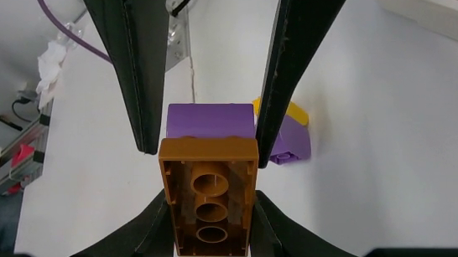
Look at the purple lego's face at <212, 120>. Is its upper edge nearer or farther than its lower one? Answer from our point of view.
Farther.
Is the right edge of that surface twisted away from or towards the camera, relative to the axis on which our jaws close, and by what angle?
Towards the camera by 2°.
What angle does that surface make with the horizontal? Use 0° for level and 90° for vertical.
39°.
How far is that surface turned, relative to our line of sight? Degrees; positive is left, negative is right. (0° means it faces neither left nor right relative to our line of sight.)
3
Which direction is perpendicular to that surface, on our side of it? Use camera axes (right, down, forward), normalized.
[0.00, -0.51, -0.86]
